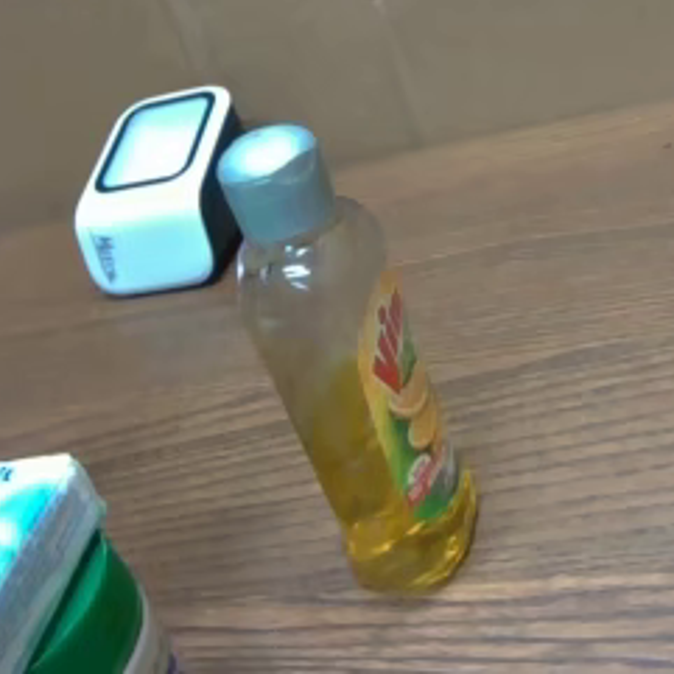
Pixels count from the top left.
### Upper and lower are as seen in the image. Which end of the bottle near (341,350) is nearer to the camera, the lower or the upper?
the upper end

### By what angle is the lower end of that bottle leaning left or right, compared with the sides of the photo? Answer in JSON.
{"direction": "right", "degrees": 22}

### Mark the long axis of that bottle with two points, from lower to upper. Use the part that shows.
(437,584) and (252,131)

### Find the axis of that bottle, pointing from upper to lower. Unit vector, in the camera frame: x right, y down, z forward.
(0.35, 0.83, 0.44)

